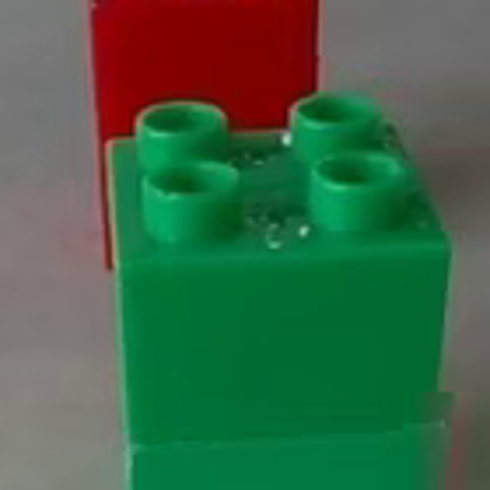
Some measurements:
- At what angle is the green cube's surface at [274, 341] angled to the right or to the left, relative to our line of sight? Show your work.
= Normal (right, down, forward): (0.06, 0.38, -0.92)
Result: 5° to the right
